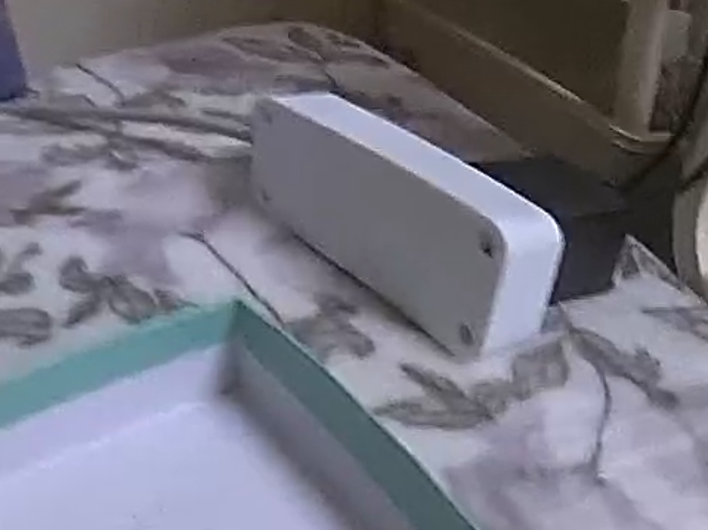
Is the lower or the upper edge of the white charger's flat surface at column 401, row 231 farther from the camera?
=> lower
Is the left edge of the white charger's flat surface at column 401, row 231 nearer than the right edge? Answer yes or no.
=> no
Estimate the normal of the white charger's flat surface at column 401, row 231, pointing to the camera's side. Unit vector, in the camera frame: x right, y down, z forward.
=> x=-0.73, y=0.18, z=-0.66
